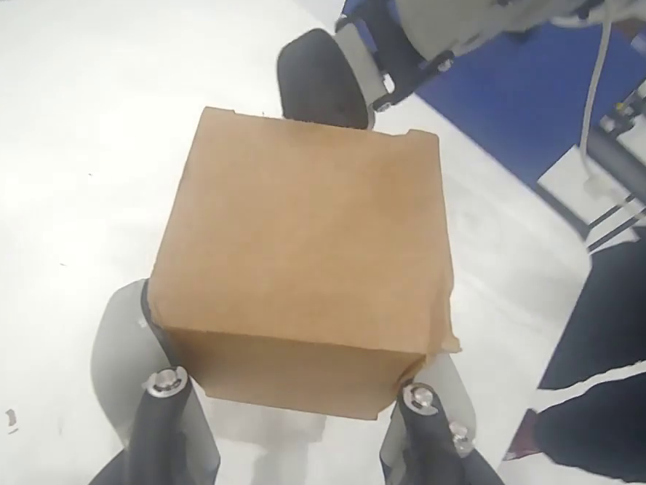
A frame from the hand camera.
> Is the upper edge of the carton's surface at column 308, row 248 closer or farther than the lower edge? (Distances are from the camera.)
farther
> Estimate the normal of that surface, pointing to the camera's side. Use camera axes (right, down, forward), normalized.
x=0.06, y=-0.50, z=-0.87
